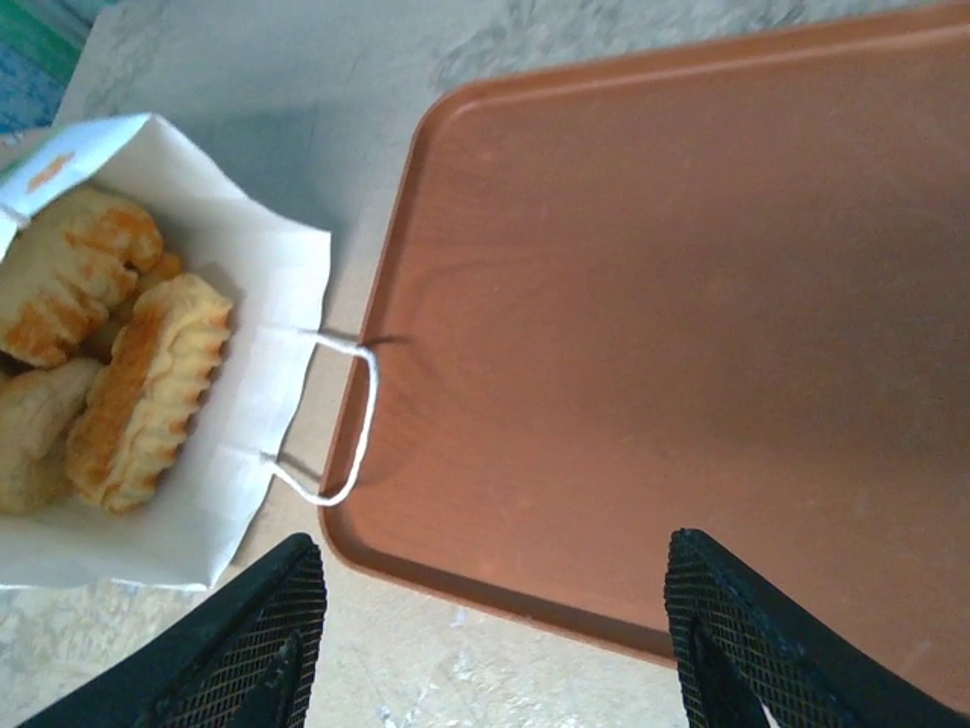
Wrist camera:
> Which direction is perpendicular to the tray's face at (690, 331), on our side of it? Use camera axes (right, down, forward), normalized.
(-0.43, -0.30, -0.85)
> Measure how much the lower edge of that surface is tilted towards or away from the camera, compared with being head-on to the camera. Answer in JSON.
{"direction": "towards", "degrees": 20}
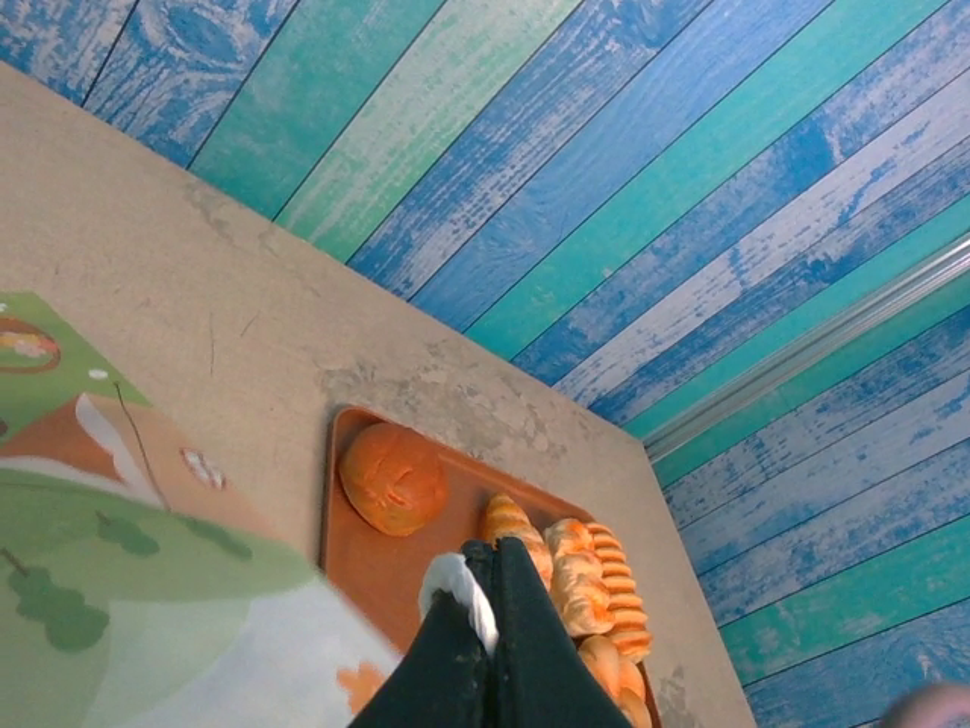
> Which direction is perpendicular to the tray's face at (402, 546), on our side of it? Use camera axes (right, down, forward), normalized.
(0.70, -0.56, -0.45)
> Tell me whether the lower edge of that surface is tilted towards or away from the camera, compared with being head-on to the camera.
towards
